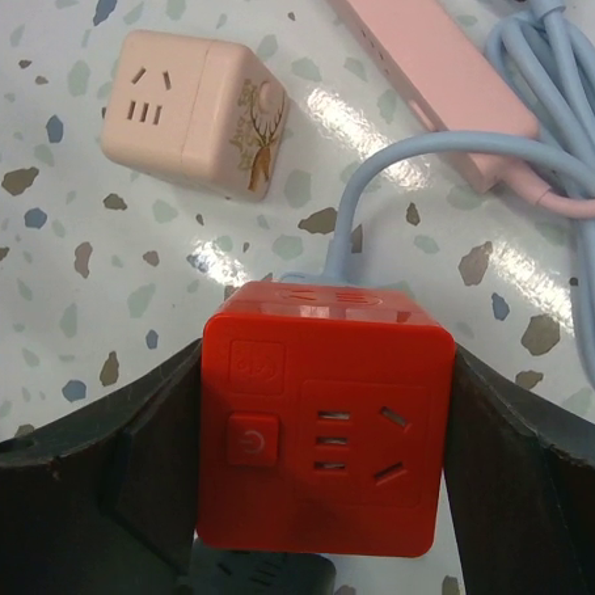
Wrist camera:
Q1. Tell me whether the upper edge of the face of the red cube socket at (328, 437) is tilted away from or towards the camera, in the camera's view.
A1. Towards.

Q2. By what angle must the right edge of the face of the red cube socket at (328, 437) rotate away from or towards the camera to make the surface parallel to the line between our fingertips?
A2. 0 degrees.

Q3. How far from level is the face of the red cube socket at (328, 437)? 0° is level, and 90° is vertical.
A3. 16 degrees.

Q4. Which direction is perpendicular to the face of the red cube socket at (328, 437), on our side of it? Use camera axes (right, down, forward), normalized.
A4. (-0.06, 0.09, -0.99)

